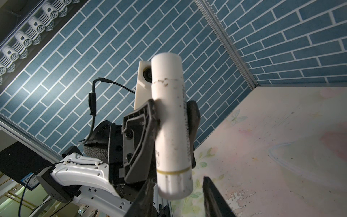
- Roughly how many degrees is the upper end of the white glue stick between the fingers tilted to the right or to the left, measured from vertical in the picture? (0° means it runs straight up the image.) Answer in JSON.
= {"direction": "left", "degrees": 5}
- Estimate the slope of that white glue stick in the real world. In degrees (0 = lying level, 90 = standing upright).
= 46°.
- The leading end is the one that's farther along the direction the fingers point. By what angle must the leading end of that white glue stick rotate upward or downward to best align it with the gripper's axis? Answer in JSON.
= {"turn": "down", "degrees": 58}
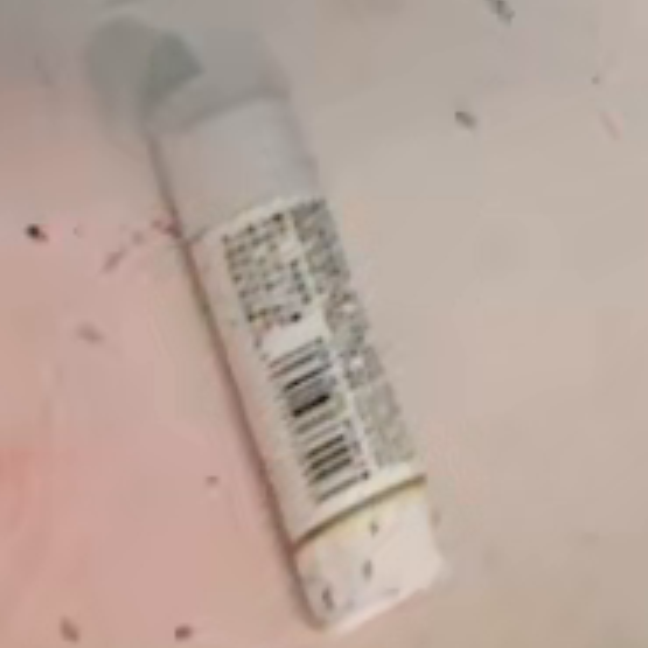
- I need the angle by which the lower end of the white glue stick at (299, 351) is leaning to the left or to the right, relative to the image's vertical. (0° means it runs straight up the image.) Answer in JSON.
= {"direction": "right", "degrees": 19}
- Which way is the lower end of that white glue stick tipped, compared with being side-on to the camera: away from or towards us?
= Towards.
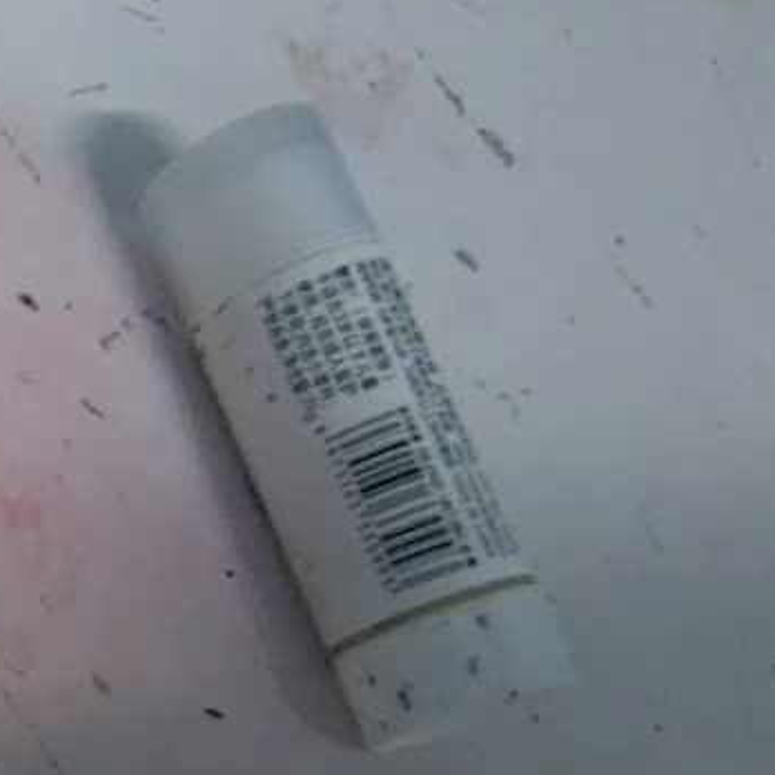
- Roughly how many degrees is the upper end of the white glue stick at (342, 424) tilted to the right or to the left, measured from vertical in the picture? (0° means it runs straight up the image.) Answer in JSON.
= {"direction": "left", "degrees": 24}
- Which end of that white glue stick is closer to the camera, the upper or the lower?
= Lower.
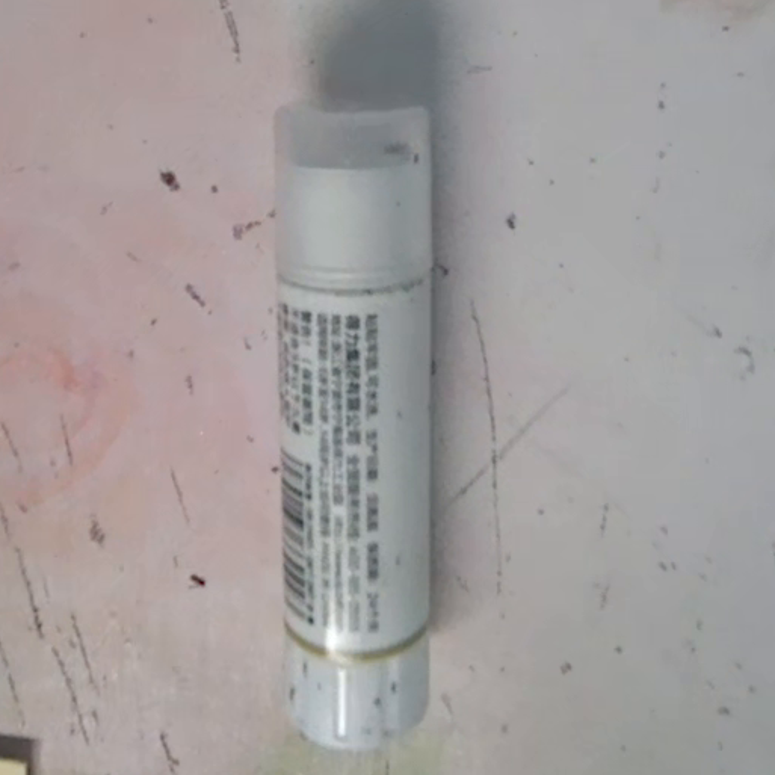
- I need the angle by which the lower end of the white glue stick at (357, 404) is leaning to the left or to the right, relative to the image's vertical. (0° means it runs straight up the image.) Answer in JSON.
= {"direction": "none", "degrees": 0}
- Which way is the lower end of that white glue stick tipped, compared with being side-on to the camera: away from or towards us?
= Away.
